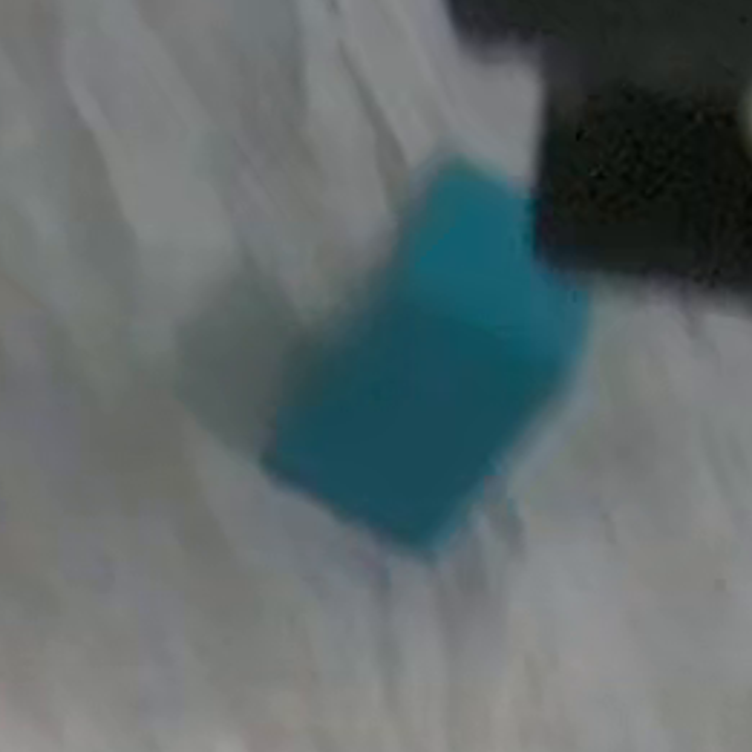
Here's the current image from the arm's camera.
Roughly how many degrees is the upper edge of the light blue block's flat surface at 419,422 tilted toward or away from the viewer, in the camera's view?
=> 23 deg toward the viewer
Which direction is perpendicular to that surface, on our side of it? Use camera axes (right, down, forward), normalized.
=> x=-0.14, y=0.38, z=-0.92
